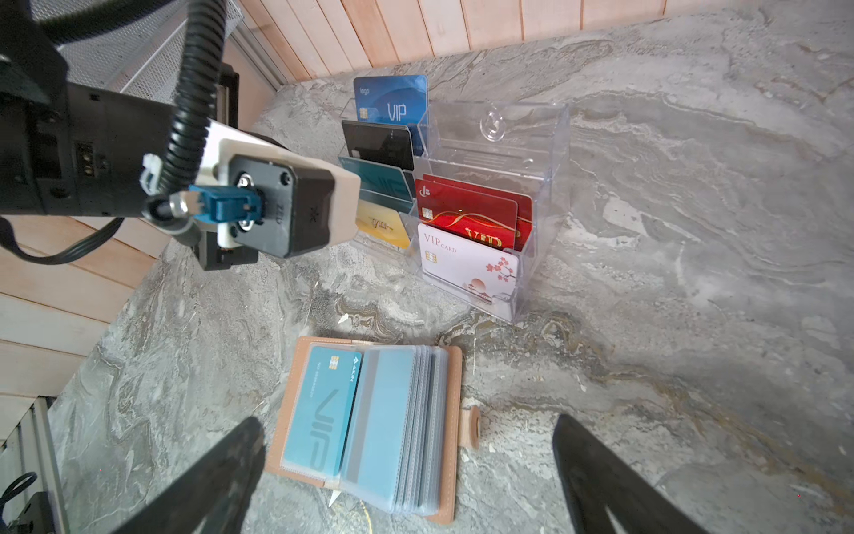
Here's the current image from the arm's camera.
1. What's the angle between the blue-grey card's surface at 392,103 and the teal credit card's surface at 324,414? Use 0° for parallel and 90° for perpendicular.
37°
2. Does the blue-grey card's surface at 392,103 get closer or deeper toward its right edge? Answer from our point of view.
Closer
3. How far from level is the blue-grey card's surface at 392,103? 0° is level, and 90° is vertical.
38°
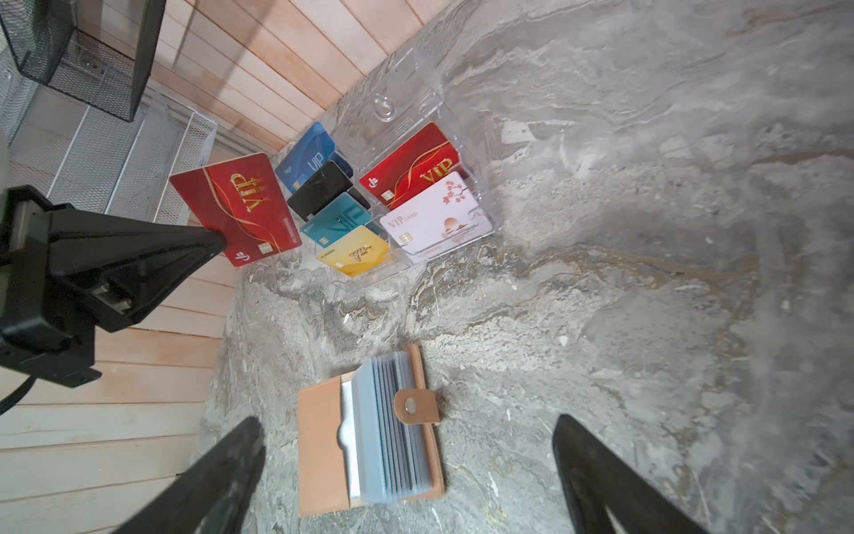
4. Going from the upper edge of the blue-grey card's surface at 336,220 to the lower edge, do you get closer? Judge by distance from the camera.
Nope
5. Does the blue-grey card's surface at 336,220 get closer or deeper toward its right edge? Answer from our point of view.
Closer
